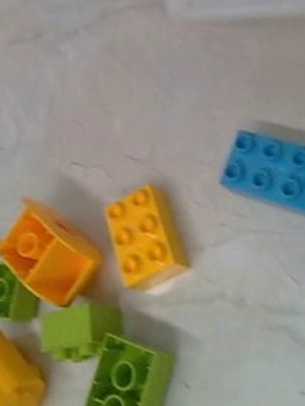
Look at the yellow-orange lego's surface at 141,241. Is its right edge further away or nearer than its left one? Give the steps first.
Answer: Normal (right, down, forward): x=-0.50, y=-0.23, z=-0.84
Result: Nearer.
